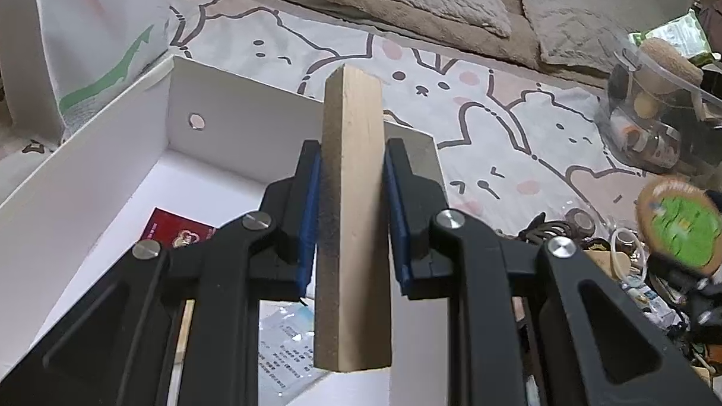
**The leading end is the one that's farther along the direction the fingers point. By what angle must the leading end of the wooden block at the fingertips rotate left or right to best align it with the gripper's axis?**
0 degrees

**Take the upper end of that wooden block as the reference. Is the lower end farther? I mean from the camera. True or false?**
false

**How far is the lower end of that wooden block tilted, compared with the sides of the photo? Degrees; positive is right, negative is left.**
0

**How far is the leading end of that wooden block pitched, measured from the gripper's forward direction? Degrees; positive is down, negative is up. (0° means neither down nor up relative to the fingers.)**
-33

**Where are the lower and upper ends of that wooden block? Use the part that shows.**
(353, 371) and (351, 64)

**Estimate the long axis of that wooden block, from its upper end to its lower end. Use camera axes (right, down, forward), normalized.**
(0.02, 0.94, -0.33)

